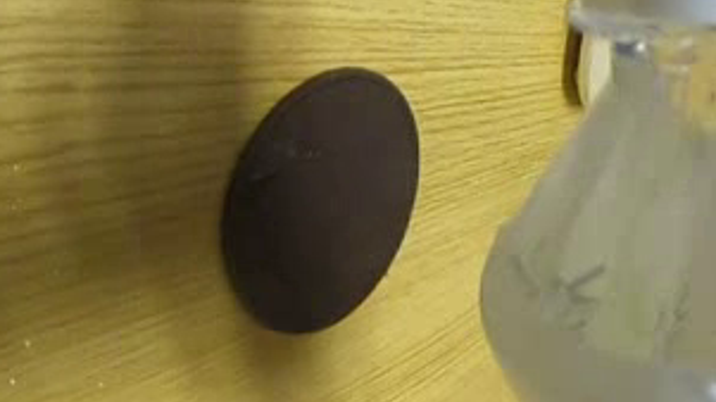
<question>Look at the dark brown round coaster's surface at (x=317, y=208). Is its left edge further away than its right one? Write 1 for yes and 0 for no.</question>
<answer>0</answer>
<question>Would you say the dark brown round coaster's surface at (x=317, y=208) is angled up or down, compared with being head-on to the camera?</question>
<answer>Down</answer>
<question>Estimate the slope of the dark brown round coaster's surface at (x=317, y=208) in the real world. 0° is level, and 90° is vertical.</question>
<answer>1 degree</answer>
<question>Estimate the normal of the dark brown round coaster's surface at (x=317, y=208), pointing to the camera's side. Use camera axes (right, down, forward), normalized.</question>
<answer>[0.70, 0.29, -0.65]</answer>
